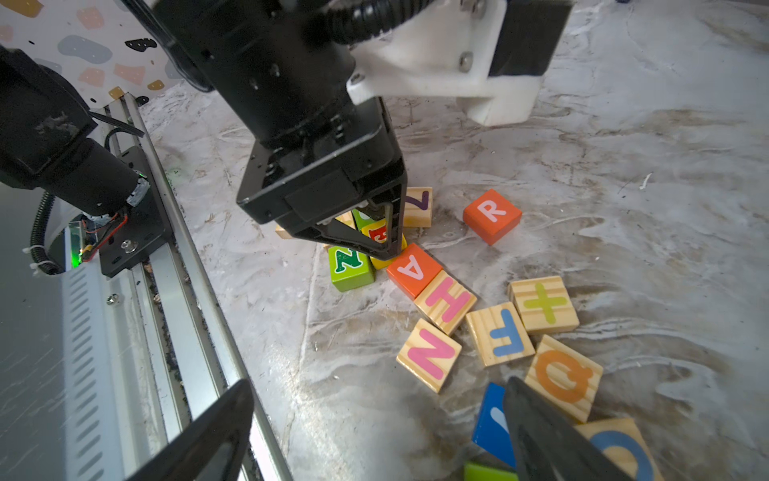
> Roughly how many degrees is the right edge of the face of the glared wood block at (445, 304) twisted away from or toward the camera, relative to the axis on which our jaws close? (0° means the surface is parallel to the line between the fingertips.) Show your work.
Normal (right, down, forward): [-0.19, -0.51, -0.84]
Line between the fingertips: [1.00, 0.01, 0.02]
Result: 12° toward.
